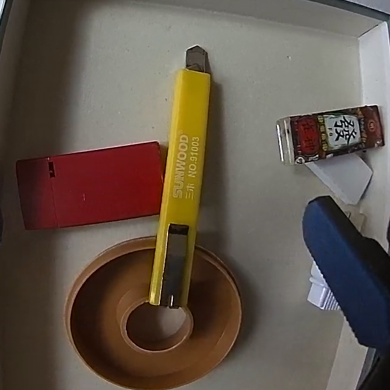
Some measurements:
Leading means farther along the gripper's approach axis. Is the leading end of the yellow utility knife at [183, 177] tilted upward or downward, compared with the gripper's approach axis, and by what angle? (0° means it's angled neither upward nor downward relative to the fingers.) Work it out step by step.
Ends: upper [195, 46]; lower [167, 307]
Axis, lower to upper (right, down, forward): x=0.09, y=-0.99, z=0.12
Fingers: x=-0.12, y=-0.51, z=0.85
Result: upward by 53°
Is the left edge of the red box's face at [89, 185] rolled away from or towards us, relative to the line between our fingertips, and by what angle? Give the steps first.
Normal (right, down, forward): x=0.21, y=0.06, z=-0.98
Line between the fingertips: x=0.99, y=-0.01, z=0.13
Result: towards us by 5°
